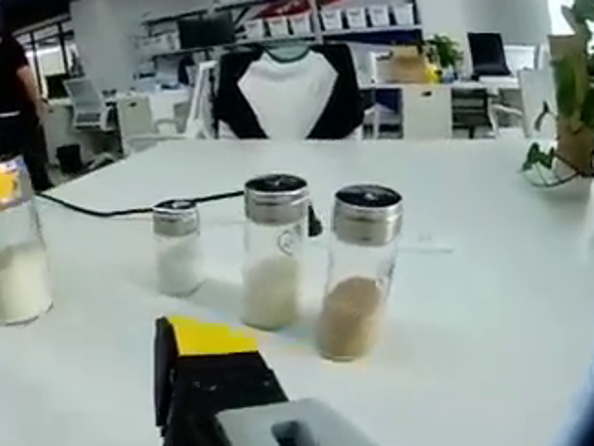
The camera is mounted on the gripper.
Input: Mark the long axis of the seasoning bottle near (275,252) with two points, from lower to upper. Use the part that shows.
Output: (267,329) and (276,175)
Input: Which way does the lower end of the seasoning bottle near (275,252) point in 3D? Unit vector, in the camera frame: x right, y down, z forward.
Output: (-0.02, 0.93, 0.36)
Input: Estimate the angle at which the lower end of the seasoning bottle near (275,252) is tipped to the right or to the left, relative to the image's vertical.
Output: 4 degrees left
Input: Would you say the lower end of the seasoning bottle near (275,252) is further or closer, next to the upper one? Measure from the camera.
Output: further
